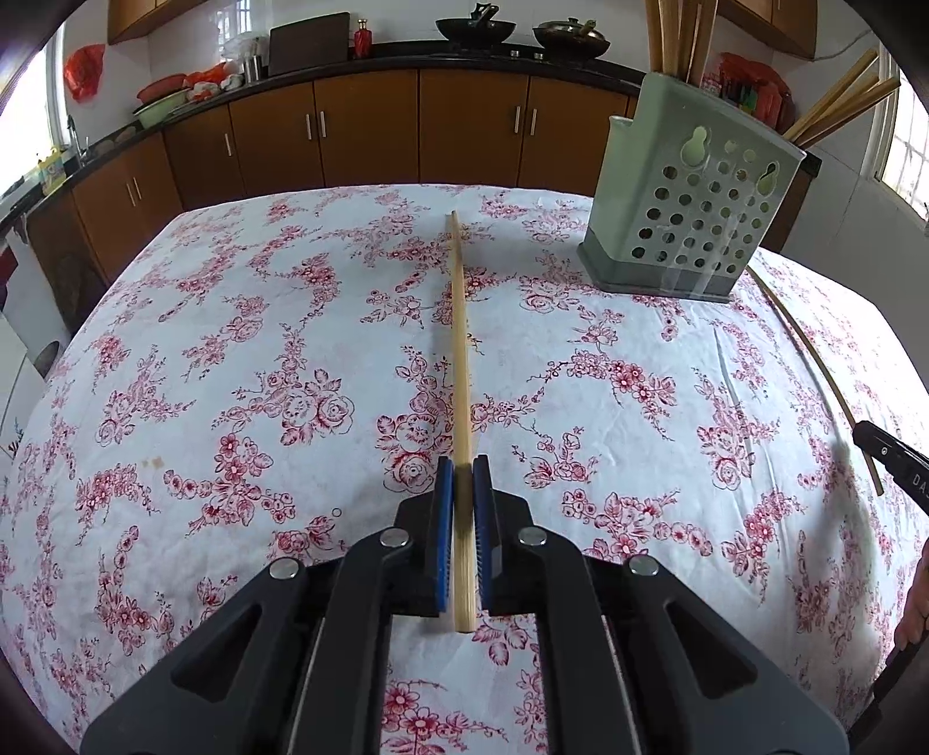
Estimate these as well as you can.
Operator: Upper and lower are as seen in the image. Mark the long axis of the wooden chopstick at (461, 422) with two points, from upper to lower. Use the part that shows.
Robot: (456, 211) and (467, 632)
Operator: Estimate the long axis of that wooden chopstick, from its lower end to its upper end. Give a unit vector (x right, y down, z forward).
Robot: x=-0.03, y=-0.79, z=0.61
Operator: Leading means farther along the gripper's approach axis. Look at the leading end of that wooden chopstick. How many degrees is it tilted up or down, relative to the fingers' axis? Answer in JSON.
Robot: {"direction": "up", "degrees": 37}
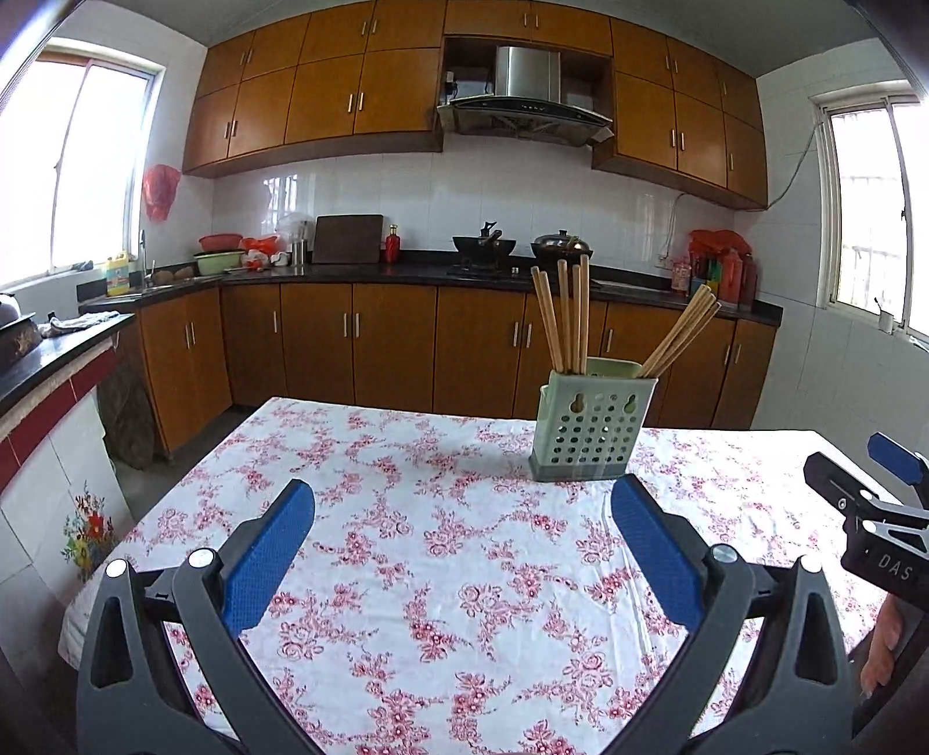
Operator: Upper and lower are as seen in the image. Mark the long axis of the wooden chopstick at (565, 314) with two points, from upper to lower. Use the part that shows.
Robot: (562, 259) and (567, 370)
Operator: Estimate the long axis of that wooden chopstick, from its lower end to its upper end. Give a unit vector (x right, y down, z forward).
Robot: x=-0.22, y=-0.64, z=-0.73
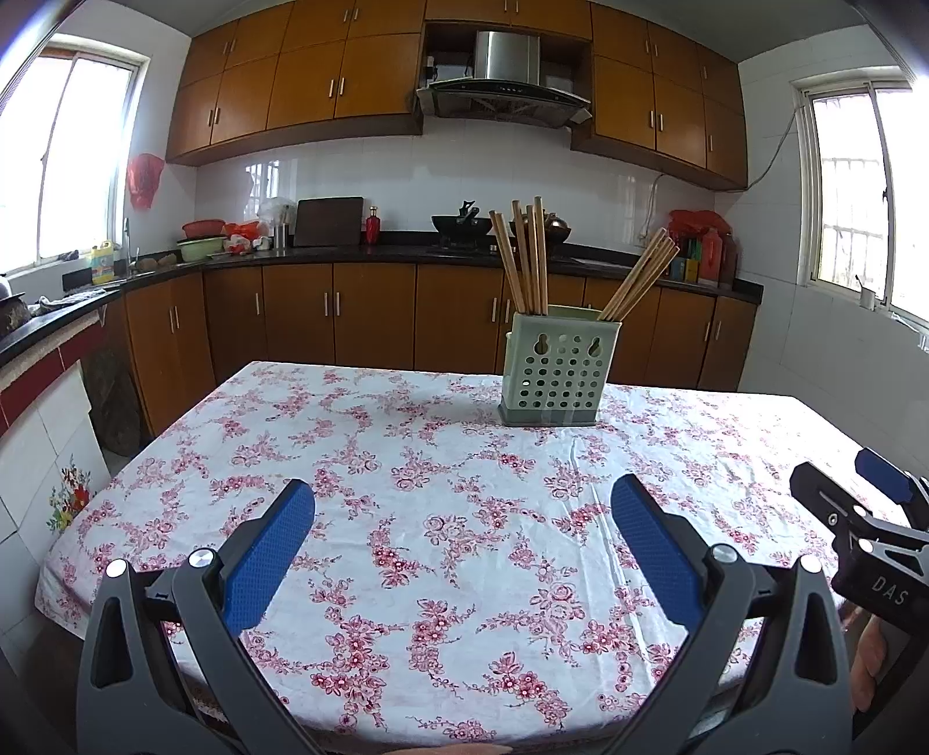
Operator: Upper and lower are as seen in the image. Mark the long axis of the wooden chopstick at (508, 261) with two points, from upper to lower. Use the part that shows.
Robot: (494, 210) and (522, 313)
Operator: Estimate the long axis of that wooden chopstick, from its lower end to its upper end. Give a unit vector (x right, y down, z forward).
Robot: x=-0.29, y=-0.74, z=-0.60
